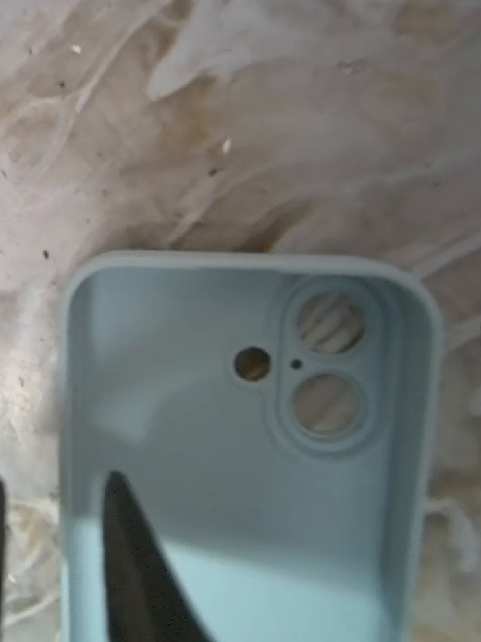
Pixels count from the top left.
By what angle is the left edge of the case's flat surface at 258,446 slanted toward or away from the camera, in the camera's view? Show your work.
Normal (right, down, forward): x=0.19, y=0.26, z=-0.95
Result: toward by 13°

